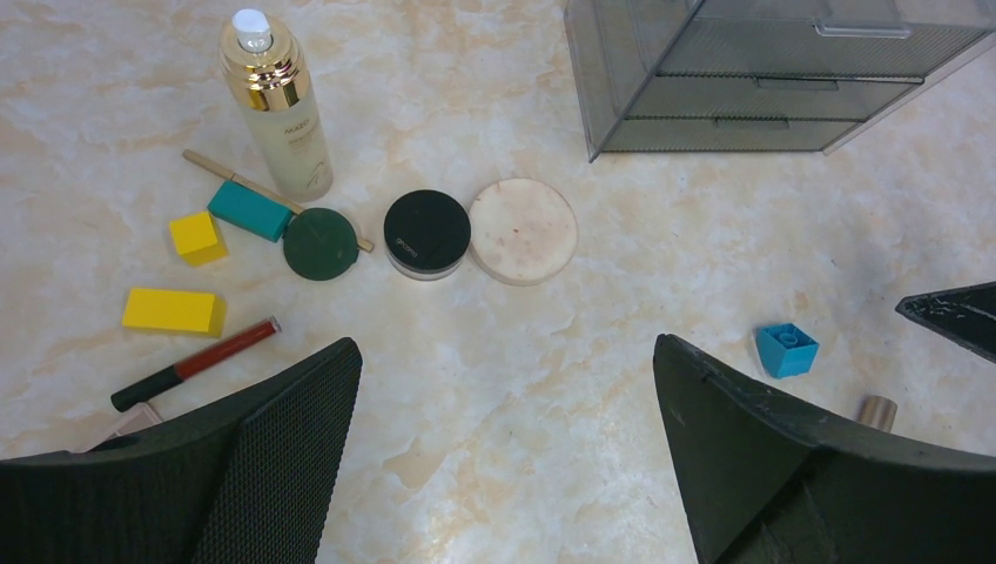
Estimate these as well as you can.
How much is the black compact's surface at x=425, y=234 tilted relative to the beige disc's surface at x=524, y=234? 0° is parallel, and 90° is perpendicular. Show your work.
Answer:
Normal (right, down, forward): (0.18, -0.27, -0.95)
Other normal: (0.19, -0.28, -0.94)
Result: 1 degree
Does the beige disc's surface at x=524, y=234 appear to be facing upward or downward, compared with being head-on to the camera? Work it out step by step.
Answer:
Normal (right, down, forward): (0.19, -0.28, -0.94)
Result: Upward
